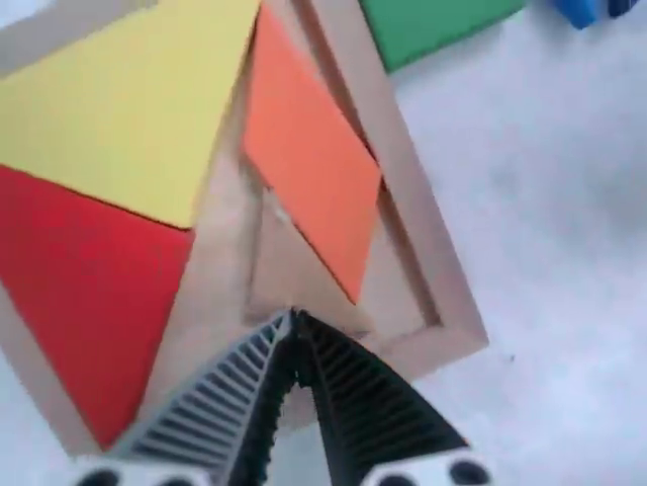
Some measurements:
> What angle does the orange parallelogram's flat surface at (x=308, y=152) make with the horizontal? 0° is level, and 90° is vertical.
1°
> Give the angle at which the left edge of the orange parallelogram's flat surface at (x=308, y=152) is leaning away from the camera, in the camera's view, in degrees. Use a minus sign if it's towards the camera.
-3
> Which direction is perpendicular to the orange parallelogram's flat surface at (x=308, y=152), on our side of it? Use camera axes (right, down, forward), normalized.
x=0.08, y=0.27, z=-0.96
